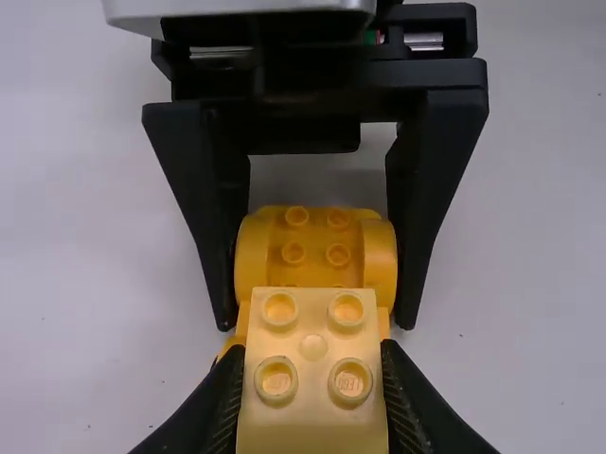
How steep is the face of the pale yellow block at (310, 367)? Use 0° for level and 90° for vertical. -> 2 degrees
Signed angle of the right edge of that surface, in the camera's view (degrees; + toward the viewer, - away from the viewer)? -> 0
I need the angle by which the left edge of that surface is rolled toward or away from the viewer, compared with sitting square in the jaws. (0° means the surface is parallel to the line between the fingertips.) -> 0 degrees
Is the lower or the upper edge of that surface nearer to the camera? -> the lower edge
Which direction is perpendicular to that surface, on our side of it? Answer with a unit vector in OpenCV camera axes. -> x=-0.02, y=-0.57, z=-0.82
